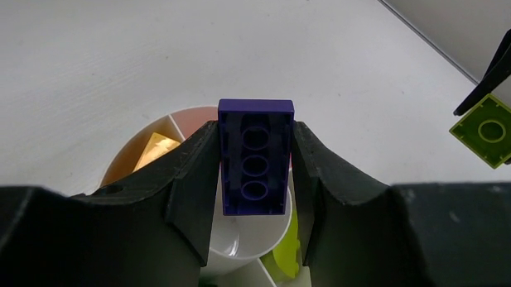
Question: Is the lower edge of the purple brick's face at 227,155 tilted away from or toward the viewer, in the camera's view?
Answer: Away from the viewer

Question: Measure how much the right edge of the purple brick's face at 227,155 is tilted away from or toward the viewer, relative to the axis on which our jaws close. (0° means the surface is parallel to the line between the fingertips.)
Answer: 2° away from the viewer

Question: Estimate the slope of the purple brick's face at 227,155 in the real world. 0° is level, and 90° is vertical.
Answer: 64°

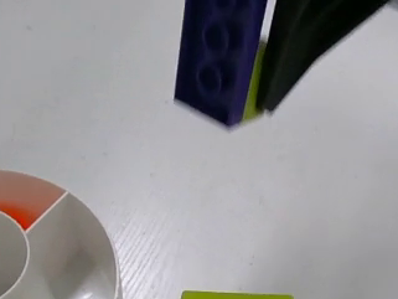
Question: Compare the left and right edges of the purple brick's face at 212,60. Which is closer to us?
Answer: The right edge

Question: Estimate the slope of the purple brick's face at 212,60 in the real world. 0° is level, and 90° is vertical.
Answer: 70°

